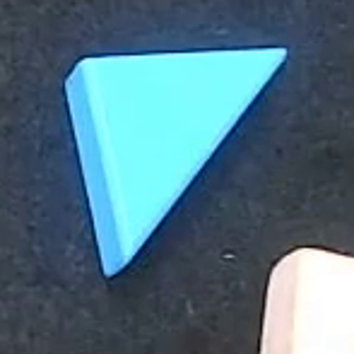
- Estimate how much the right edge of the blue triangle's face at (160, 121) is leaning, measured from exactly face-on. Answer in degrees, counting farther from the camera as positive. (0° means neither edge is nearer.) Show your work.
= Normal (right, down, forward): (0.34, -0.40, -0.85)
Result: 21
